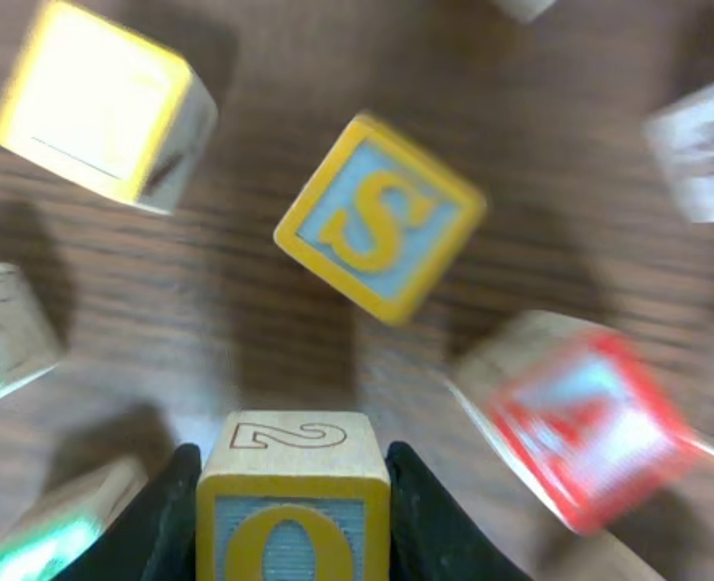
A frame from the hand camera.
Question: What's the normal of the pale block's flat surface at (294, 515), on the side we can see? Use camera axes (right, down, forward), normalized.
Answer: x=0.10, y=-0.11, z=-0.99

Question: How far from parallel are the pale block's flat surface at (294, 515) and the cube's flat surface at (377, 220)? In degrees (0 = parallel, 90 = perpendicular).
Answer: 10°

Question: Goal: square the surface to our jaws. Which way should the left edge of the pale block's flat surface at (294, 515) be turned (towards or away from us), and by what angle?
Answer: turn it towards us by 2°

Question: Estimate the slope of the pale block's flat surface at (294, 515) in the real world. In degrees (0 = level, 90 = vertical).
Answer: 10°

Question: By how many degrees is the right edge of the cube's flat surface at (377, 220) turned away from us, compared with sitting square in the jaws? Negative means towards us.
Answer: -4

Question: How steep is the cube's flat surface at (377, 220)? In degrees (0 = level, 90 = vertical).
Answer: 1°

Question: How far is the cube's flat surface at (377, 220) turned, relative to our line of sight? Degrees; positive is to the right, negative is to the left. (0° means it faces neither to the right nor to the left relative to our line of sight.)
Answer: 6

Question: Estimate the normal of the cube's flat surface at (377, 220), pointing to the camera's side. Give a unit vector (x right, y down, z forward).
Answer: x=0.07, y=0.06, z=-1.00

